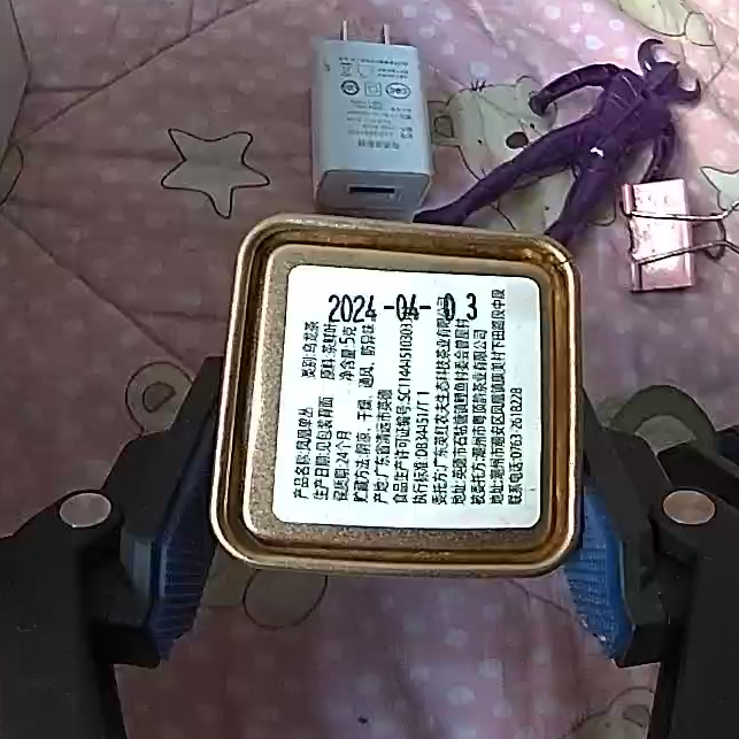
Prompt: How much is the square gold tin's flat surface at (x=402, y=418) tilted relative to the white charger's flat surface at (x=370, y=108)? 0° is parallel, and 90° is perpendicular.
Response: 5°

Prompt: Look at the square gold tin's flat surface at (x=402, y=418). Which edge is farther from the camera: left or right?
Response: the right edge

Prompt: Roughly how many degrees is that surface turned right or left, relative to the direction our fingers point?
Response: 8° right

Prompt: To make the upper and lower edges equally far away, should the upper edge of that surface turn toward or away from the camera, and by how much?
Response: turn it 5° toward the camera

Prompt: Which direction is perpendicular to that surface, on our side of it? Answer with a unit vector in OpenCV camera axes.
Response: x=0.10, y=-0.16, z=-0.98

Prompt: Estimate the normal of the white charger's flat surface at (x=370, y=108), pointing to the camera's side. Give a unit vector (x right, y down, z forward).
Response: x=0.16, y=-0.22, z=-0.96

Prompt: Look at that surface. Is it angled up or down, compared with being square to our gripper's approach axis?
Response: up

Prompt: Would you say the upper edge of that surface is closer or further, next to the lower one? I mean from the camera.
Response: further

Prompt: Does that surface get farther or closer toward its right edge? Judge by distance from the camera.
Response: farther

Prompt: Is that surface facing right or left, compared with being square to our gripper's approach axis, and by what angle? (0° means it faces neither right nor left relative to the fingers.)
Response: 13° right

